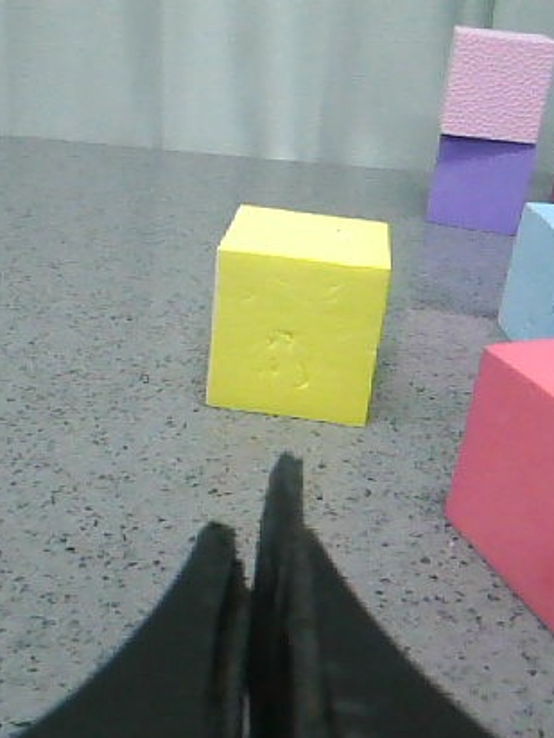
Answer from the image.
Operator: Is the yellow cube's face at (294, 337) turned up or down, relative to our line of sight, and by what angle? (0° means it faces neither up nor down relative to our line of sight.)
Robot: down by 22 deg
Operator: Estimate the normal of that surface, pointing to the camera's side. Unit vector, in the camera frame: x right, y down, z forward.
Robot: [-0.10, 0.41, -0.91]
